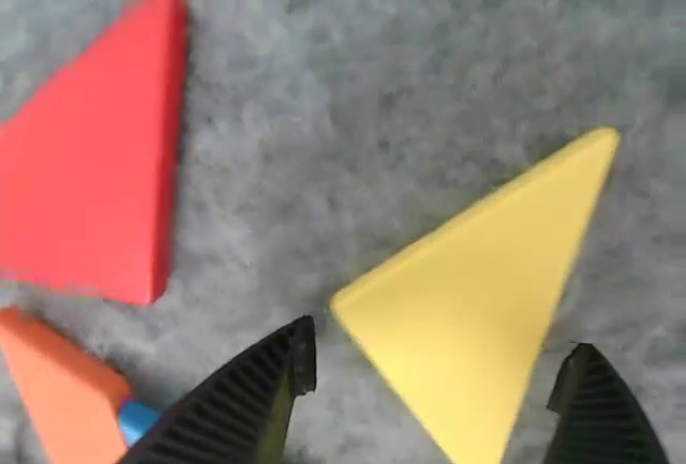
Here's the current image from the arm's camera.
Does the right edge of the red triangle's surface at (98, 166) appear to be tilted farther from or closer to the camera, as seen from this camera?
Closer

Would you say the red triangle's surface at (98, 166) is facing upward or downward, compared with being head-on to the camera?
Down

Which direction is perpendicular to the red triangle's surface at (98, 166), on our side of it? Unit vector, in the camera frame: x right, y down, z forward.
x=-0.13, y=0.23, z=-0.96

